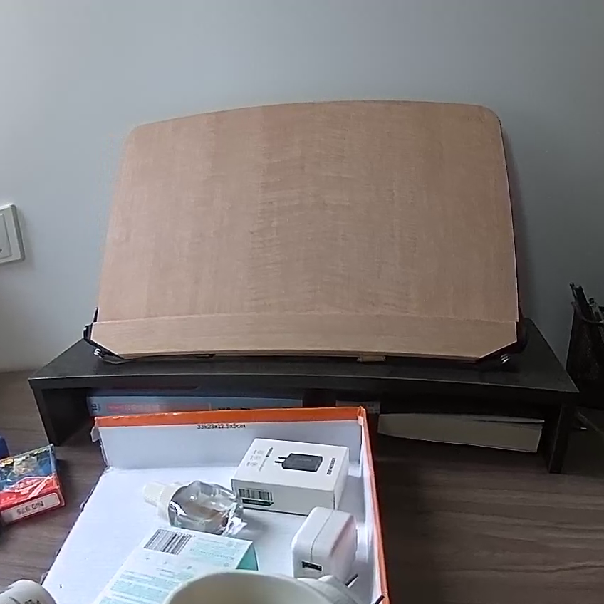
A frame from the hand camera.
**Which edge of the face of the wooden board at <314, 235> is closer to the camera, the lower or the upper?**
Lower.

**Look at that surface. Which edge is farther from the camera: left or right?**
Left.

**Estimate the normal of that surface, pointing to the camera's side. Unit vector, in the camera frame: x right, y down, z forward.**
[-0.17, -0.31, -0.93]

